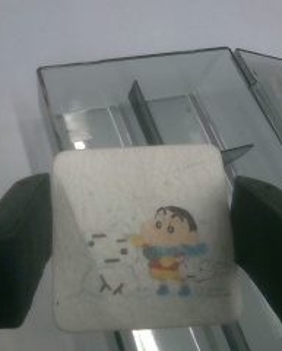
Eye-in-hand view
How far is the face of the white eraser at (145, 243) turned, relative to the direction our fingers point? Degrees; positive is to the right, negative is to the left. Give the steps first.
Normal (right, down, forward): (0.09, -0.24, -0.97)
Fingers: (-0.09, -0.31, 0.95)
Result: -1
